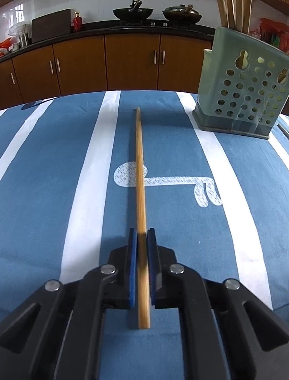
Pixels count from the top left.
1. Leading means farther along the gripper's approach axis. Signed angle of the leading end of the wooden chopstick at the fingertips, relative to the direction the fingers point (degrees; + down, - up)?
-36
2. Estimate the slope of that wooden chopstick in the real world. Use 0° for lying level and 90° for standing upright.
1°
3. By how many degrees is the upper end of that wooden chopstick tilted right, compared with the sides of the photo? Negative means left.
-2
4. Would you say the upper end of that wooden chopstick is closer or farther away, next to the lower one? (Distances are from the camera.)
farther away
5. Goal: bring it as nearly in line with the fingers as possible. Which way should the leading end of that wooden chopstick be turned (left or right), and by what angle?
turn it 2° right
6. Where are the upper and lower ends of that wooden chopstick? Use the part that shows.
138,107 and 144,328
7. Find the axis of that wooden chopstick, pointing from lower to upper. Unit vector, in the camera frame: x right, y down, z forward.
x=-0.04, y=-0.78, z=0.63
